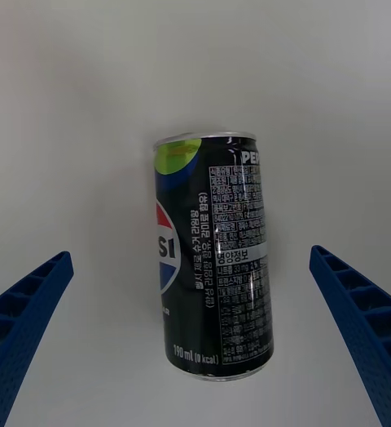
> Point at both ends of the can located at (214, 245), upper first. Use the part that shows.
(204, 132) and (226, 379)
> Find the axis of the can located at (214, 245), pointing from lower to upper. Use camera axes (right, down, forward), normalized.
[-0.08, -0.99, -0.07]
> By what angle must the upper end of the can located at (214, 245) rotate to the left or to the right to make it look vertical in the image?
turn it 5° to the right
